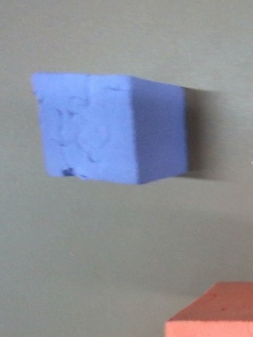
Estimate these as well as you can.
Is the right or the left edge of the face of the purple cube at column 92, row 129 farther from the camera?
Left

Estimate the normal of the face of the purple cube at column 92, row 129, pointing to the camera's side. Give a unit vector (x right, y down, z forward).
x=-0.59, y=0.14, z=-0.80

